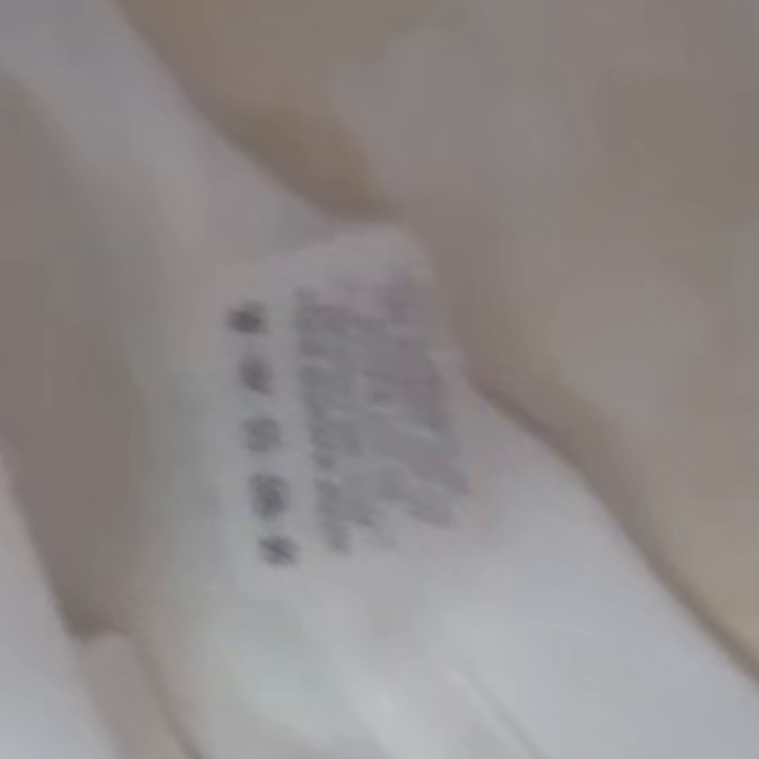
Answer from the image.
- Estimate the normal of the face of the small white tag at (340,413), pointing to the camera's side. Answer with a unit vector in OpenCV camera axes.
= x=0.11, y=0.07, z=-0.99
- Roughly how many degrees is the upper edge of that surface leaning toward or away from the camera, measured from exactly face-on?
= 5 degrees toward the camera
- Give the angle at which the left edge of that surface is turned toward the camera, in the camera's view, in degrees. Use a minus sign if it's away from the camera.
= 5
